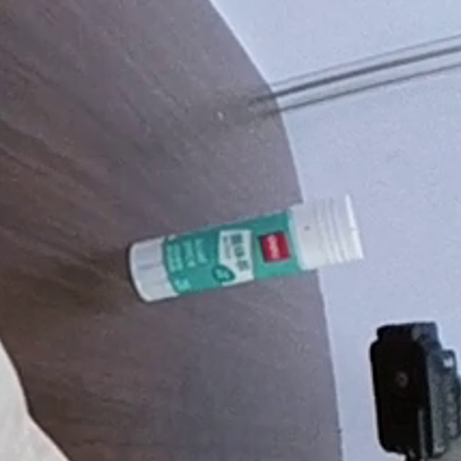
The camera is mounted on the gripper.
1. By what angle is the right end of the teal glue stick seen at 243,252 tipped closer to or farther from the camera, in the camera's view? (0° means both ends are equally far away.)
closer to the camera by 12 degrees
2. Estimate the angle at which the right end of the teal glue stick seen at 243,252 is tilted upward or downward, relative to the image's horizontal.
upward by 11 degrees
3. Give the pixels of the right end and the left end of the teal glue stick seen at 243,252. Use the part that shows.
357,231 and 130,275
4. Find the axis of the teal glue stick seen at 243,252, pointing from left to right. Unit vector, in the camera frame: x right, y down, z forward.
x=0.95, y=-0.22, z=-0.22
